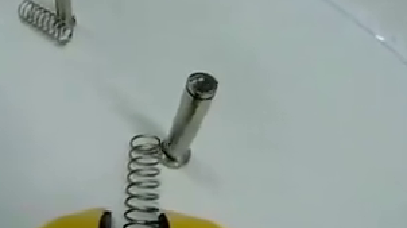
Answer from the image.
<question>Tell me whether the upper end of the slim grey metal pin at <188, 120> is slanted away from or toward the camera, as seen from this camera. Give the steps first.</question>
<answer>Ends: upper <206, 73>; lower <169, 167>
Axis, lower to upper (right, down, forward): (0.25, -0.57, -0.78)
Result: Toward.</answer>
